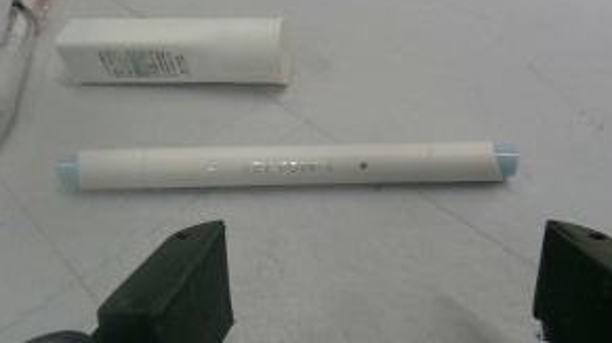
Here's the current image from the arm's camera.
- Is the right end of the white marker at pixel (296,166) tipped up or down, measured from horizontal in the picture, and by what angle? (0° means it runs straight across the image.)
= up by 1 degree
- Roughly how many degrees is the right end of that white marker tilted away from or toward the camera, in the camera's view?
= toward by 7 degrees
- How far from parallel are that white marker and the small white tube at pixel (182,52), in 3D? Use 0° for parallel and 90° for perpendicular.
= 6 degrees
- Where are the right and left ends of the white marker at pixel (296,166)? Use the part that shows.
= (516,163) and (57,170)
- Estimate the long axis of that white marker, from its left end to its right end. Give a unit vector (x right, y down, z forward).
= [1.00, -0.02, -0.07]
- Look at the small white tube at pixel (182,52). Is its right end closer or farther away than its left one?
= closer
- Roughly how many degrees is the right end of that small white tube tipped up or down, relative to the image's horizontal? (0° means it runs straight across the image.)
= down by 1 degree
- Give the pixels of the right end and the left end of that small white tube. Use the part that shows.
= (290,53) and (57,50)
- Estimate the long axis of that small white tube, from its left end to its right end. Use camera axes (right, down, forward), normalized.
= [0.99, 0.03, -0.16]
